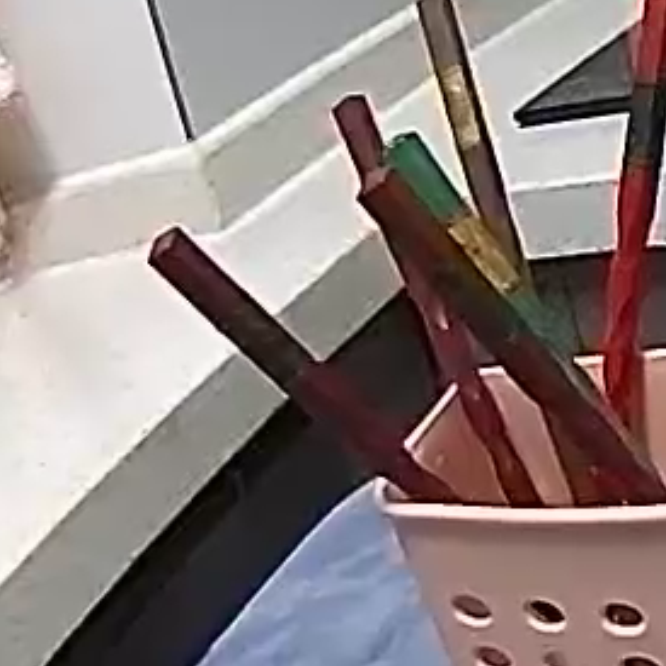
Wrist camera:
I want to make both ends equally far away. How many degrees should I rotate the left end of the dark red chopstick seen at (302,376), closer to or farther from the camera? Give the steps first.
Ends: left (156,235); right (453,515)
Axis, right to left (right, down, forward): [-0.66, -0.63, -0.41]
Result: turn it 25° farther from the camera

